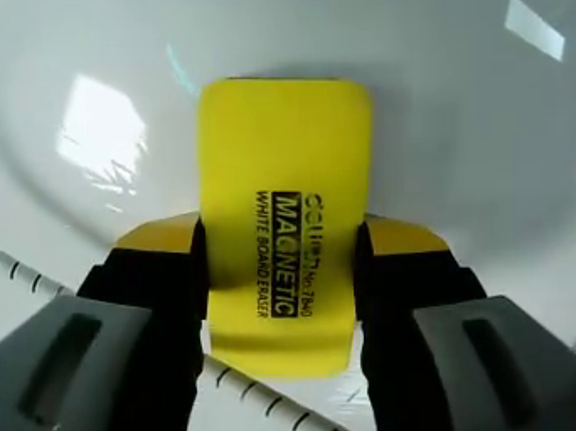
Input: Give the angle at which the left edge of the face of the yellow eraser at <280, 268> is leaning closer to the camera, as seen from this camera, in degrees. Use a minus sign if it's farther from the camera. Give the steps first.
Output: Normal (right, down, forward): [0.03, 0.38, -0.92]
Result: 1
